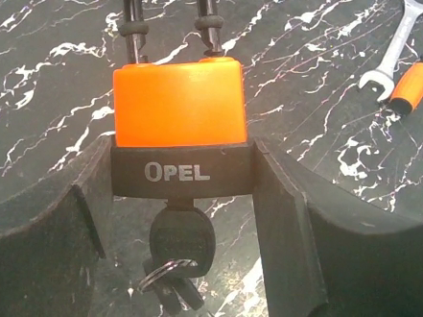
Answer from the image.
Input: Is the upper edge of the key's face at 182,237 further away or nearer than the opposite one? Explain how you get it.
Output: Normal (right, down, forward): x=-0.14, y=0.16, z=-0.98
Result: nearer
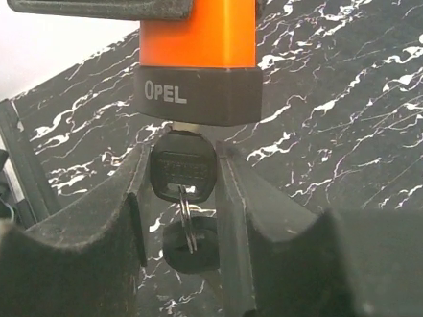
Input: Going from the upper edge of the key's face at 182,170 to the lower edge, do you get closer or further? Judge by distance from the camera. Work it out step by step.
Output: Normal (right, down, forward): x=-0.25, y=0.18, z=-0.95
Result: further
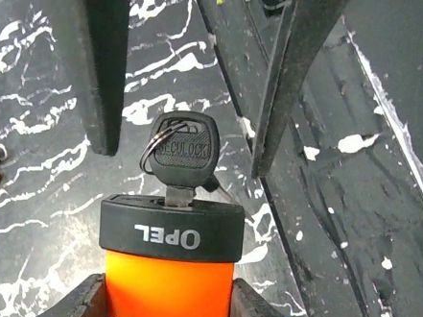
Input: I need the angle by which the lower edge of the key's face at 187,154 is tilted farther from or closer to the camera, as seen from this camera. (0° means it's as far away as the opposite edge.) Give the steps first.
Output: Normal (right, down, forward): x=0.04, y=-0.12, z=-0.99
Result: closer by 7 degrees
